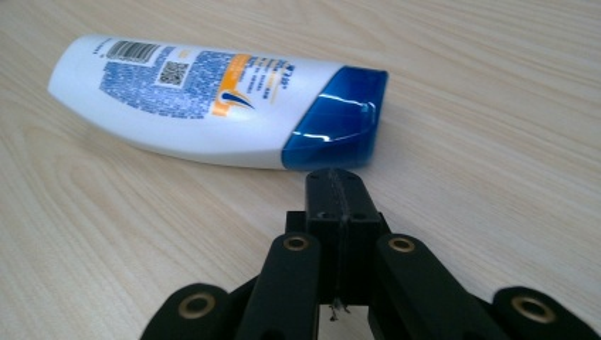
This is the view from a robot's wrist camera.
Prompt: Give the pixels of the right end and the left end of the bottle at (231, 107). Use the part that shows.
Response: (376, 132) and (48, 77)

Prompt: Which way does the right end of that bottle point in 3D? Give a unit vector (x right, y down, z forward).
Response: x=0.97, y=0.19, z=-0.16

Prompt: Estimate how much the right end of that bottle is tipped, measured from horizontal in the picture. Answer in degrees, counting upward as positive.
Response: -10

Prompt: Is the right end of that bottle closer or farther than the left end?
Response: Closer.

